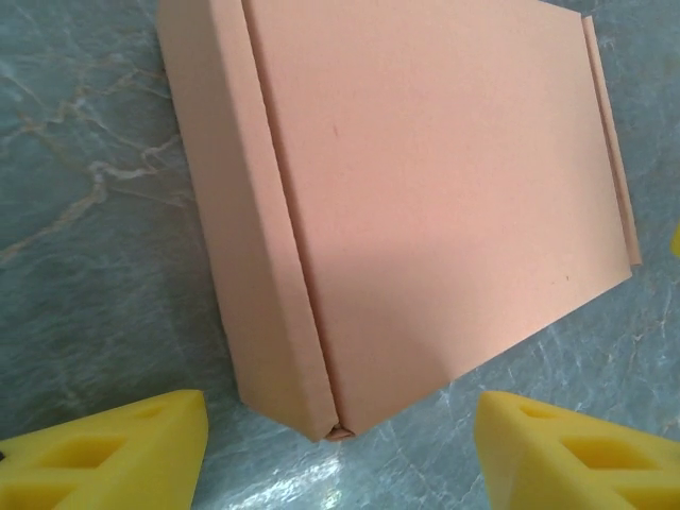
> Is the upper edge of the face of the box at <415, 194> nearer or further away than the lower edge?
Further away
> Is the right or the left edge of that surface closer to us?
The left edge
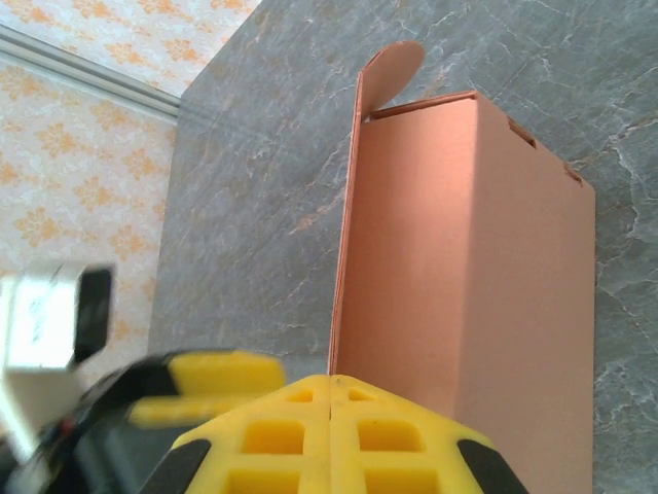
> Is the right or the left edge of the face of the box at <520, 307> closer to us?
The left edge
